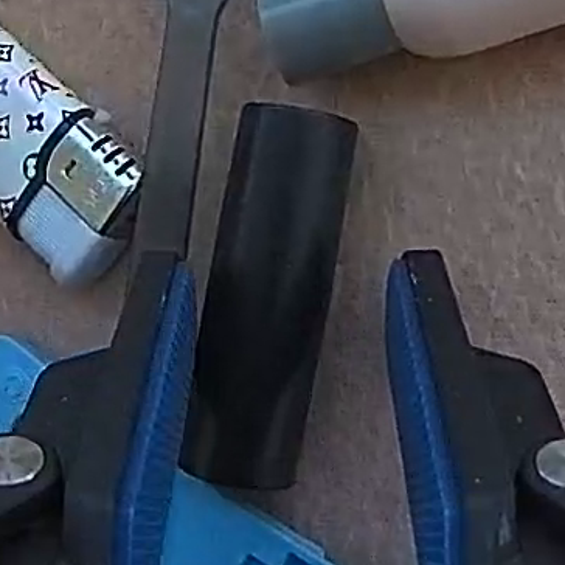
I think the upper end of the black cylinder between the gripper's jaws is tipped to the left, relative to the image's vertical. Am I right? no
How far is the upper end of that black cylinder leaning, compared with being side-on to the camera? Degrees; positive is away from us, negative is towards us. -8
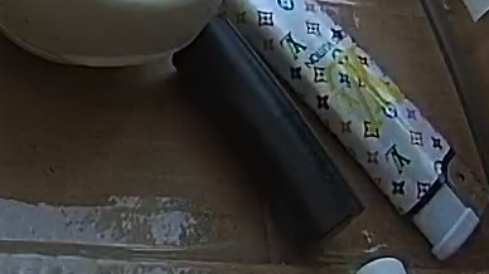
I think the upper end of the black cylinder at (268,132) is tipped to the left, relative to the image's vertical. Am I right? yes
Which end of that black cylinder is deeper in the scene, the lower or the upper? upper
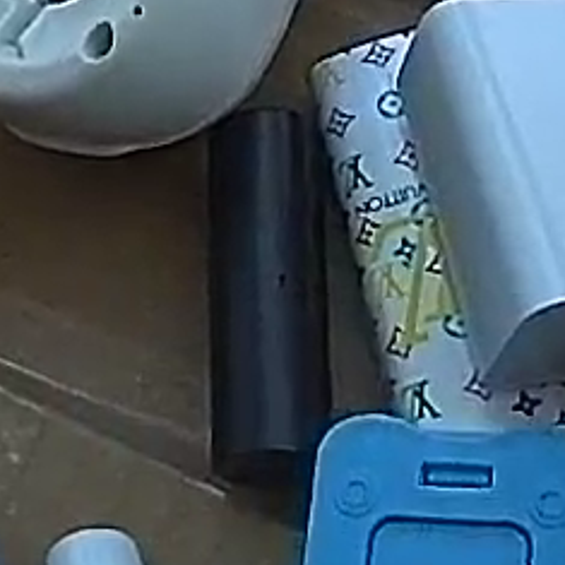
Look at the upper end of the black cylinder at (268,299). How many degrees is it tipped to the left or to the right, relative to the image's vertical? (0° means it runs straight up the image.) 1 degree left
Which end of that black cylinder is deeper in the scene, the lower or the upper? upper
